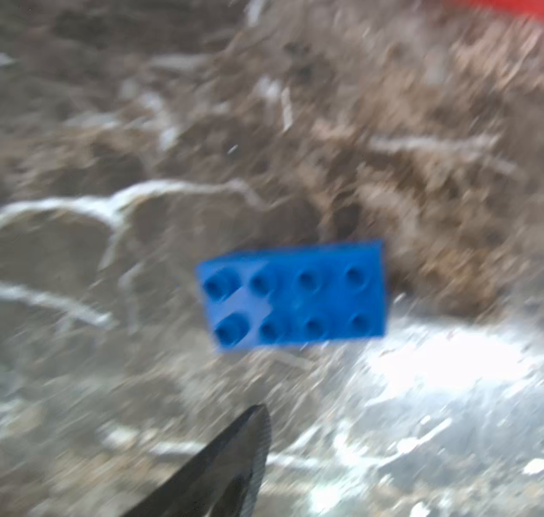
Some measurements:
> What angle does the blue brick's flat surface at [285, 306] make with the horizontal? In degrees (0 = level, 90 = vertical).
1°.
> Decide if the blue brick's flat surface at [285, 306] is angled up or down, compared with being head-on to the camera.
Down.
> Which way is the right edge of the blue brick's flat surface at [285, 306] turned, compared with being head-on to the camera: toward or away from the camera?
Toward.
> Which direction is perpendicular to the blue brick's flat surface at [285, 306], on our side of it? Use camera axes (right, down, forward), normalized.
(-0.41, 0.25, -0.88)
